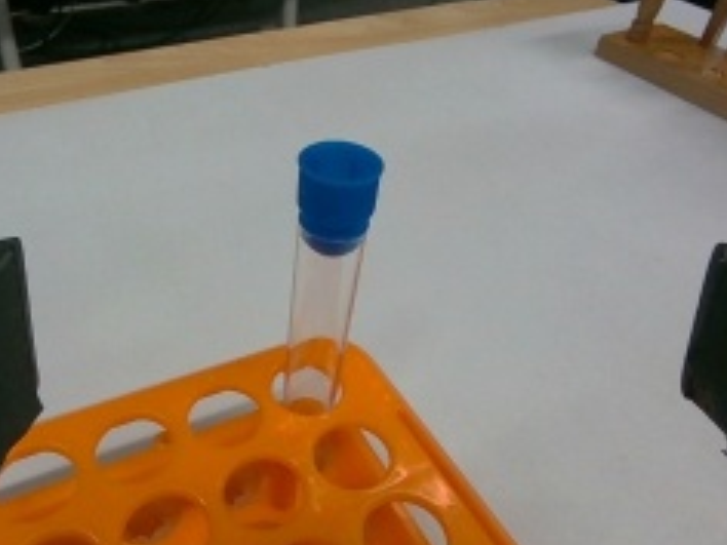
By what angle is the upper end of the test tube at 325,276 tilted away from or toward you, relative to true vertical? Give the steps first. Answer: Ends: upper 345,142; lower 306,412
Axis, lower to upper (right, down, forward): x=0.14, y=-0.73, z=-0.67
Up: x=0.12, y=-0.75, z=-0.65
Result: 1° toward me
